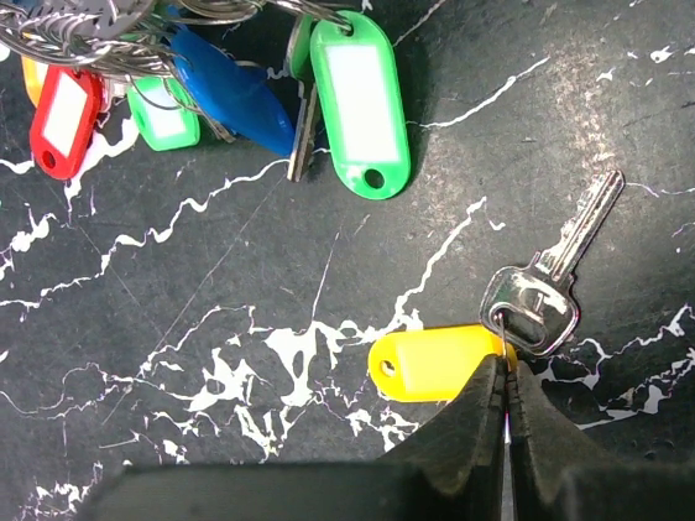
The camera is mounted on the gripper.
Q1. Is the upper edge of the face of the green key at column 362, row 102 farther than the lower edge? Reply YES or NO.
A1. NO

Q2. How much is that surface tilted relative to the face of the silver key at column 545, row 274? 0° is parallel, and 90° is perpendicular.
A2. 29 degrees

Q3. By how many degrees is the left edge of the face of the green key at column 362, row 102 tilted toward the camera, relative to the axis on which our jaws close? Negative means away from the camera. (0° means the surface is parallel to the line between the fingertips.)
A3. -2

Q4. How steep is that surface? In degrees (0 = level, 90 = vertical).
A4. 26 degrees

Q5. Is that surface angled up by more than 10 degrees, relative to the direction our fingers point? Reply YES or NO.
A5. YES

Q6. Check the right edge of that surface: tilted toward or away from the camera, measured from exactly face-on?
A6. toward

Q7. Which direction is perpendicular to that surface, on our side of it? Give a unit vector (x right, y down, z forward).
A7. (-0.30, 0.43, -0.85)

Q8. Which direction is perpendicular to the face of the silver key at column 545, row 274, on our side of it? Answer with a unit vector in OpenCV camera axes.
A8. (-0.62, 0.06, -0.78)

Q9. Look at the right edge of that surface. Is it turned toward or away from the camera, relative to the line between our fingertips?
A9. toward

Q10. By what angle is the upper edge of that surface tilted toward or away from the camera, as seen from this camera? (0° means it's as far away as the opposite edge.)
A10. toward by 4 degrees

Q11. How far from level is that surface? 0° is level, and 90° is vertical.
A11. 3 degrees

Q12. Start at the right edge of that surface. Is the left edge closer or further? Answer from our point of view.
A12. further

